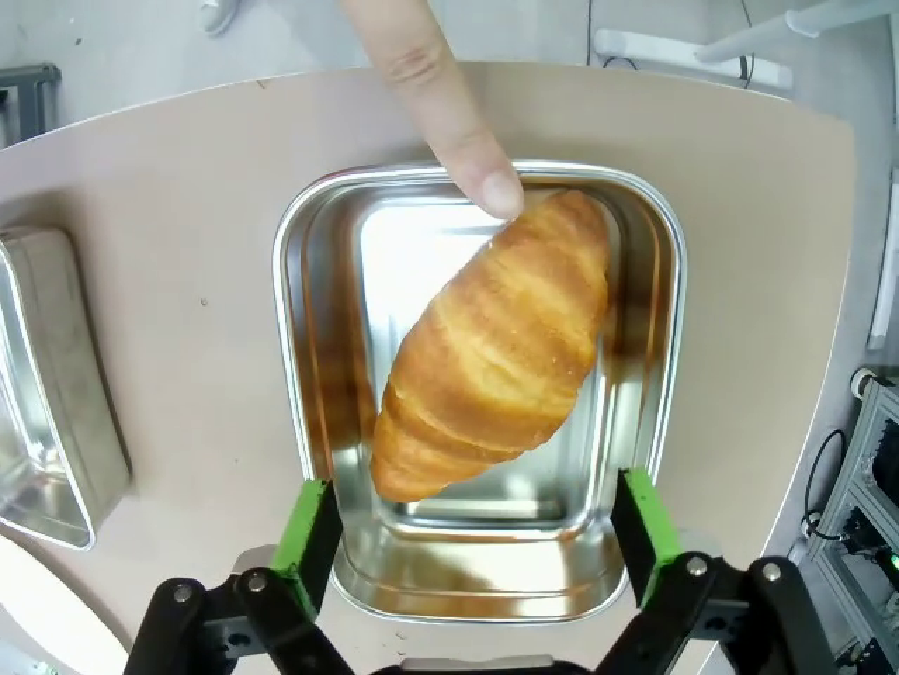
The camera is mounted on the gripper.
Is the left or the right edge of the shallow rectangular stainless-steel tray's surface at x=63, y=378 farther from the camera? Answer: the right edge
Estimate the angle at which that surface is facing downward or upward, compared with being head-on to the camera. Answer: 0 deg
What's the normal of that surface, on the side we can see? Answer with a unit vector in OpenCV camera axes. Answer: [1.00, -0.02, 0.03]
